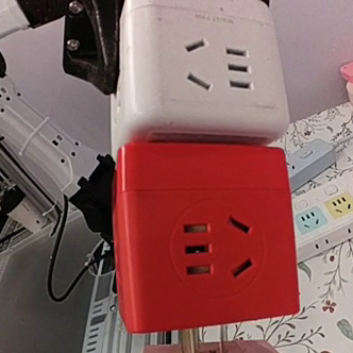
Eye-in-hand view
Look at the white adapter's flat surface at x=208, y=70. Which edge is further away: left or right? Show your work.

Normal (right, down, forward): x=0.24, y=-0.26, z=-0.93
Result: the right edge

